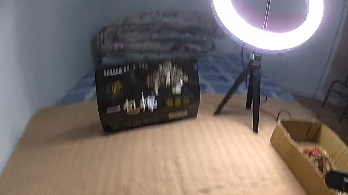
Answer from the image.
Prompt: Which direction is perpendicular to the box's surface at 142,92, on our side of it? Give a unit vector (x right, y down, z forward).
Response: [0.31, 0.02, -0.95]

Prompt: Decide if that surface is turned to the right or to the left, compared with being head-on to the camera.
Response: right

